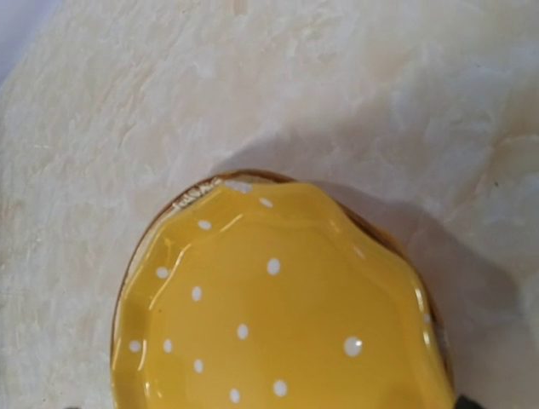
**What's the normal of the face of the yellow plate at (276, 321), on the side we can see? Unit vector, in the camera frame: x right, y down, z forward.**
[-0.66, -0.15, -0.74]

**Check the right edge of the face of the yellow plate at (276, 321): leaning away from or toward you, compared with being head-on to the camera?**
Toward

